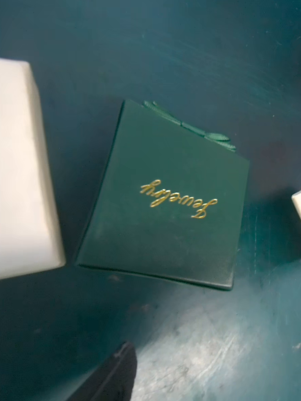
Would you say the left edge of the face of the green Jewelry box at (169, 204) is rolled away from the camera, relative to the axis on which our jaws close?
no

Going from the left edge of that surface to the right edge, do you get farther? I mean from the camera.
yes

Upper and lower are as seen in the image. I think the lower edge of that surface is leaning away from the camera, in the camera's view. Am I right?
no

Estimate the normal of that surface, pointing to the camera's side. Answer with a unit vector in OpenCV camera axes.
[0.20, -0.17, -0.97]

